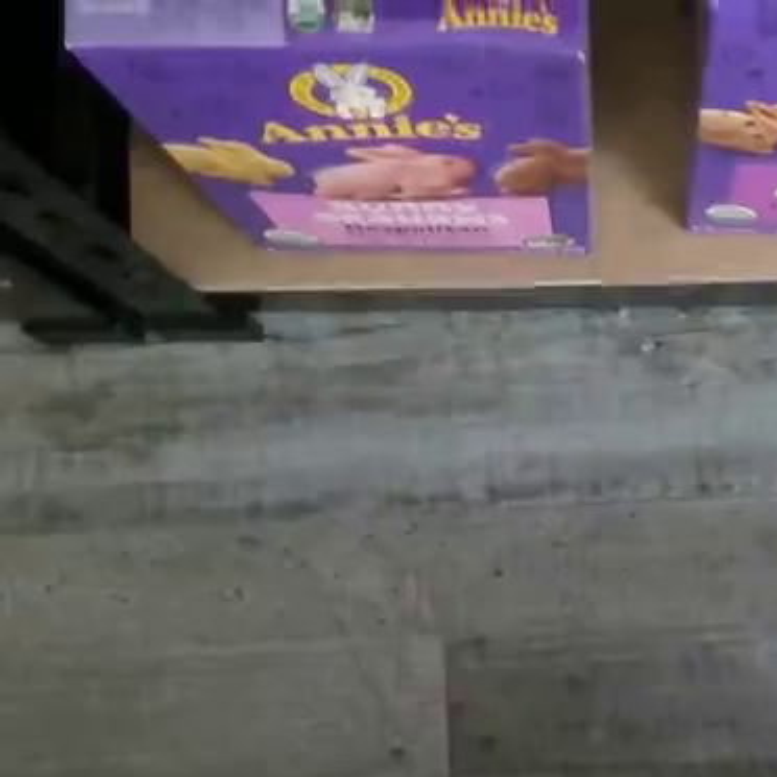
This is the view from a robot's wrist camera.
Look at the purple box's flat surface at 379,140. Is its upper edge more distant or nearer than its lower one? nearer
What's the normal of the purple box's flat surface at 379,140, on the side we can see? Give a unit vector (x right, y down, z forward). [0.00, 0.98, -0.18]
